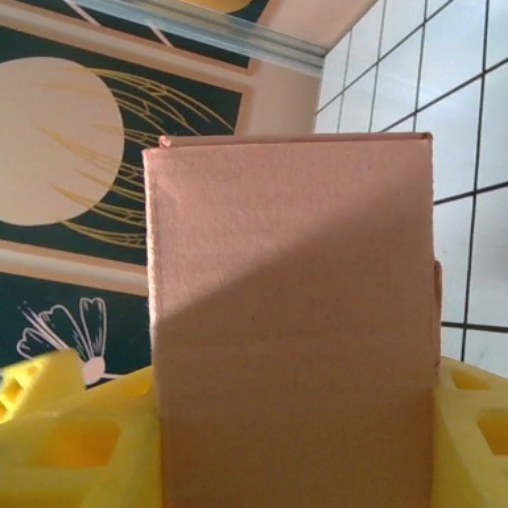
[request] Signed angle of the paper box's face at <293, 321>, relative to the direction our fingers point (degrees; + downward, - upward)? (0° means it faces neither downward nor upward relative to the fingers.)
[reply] -24
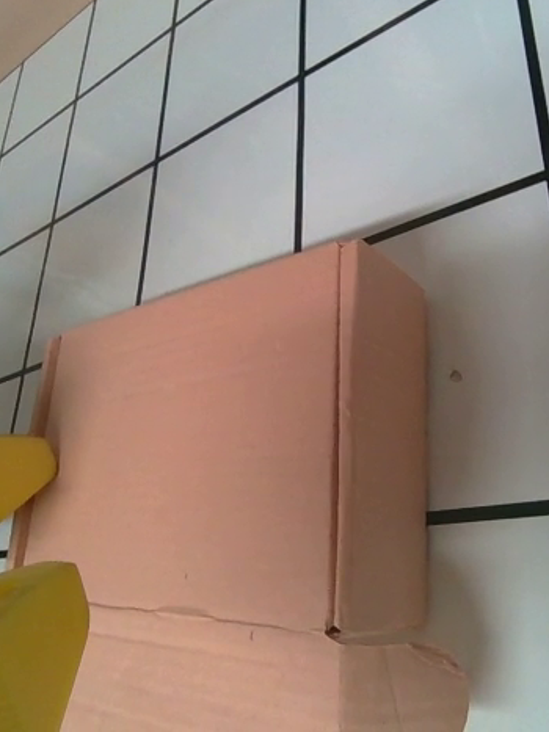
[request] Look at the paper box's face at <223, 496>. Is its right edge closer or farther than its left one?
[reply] Closer.
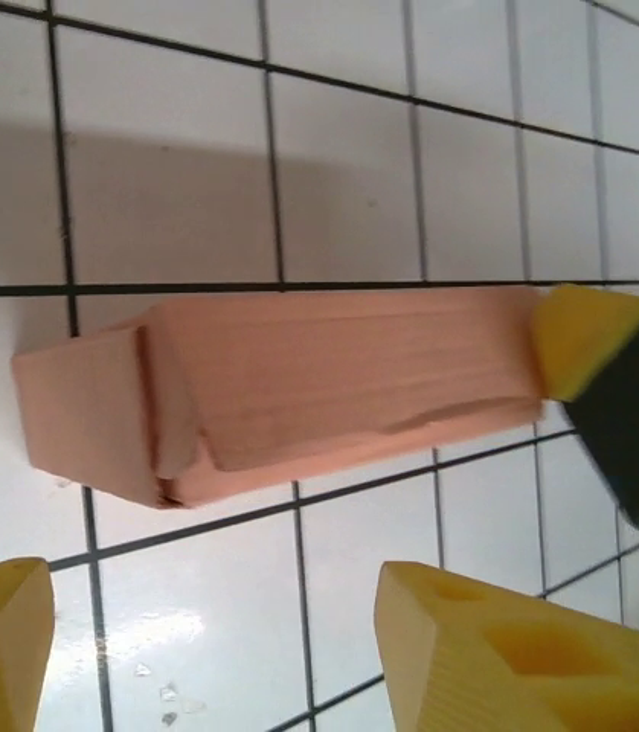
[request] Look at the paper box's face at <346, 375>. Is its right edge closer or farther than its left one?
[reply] Farther.
